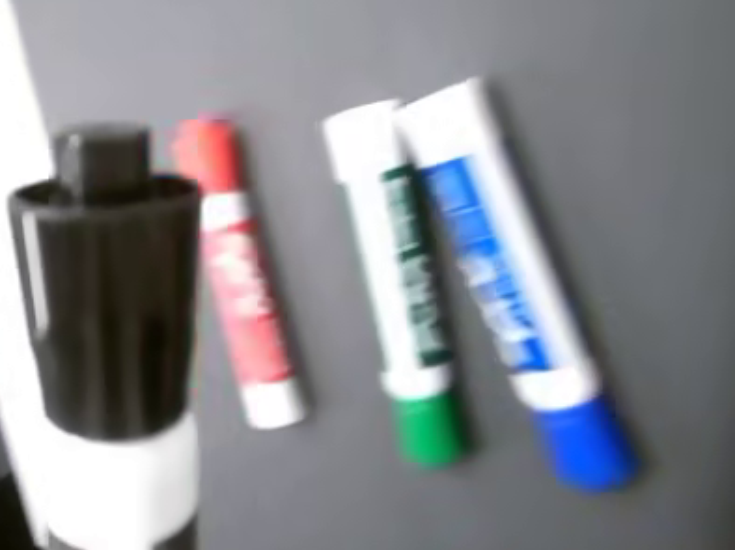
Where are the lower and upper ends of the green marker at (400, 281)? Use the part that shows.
(439, 465) and (363, 105)

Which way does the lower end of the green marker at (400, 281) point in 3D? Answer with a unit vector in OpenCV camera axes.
[0.20, 0.93, 0.30]

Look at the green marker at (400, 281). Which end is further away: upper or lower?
Lower.

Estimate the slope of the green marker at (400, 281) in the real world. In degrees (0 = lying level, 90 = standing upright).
0°.

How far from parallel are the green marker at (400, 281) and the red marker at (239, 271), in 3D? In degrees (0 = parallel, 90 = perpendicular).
2°.

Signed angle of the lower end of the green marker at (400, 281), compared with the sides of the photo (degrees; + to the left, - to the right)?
-12

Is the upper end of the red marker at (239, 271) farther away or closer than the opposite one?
Closer.

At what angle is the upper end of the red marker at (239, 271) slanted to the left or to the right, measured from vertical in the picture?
Left by 13°.

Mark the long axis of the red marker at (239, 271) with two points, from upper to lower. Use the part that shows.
(204, 116) and (275, 428)

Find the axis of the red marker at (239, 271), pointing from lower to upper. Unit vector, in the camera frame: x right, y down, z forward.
[-0.16, -0.94, -0.32]

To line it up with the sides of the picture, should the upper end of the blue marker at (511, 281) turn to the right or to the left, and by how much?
Turn it right by 23°.

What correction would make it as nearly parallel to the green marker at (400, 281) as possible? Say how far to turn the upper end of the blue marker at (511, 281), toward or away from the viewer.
Turn it toward the viewer by 4°.

